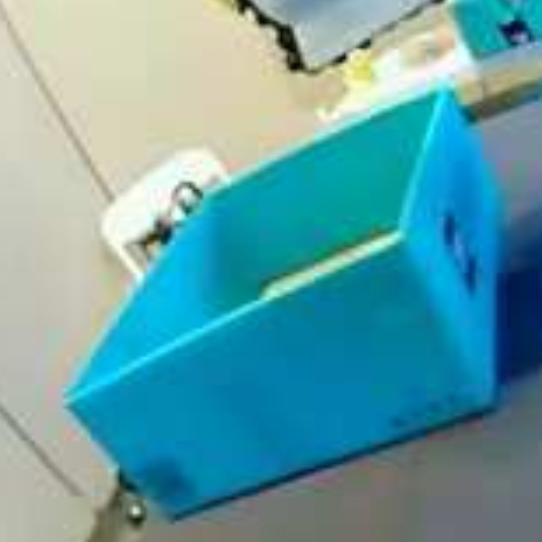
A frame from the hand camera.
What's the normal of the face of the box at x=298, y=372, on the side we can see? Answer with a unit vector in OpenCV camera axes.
x=-0.23, y=0.50, z=-0.84
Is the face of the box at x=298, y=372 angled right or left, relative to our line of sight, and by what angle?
left by 14 deg
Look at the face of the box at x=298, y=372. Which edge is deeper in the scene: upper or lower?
the lower edge
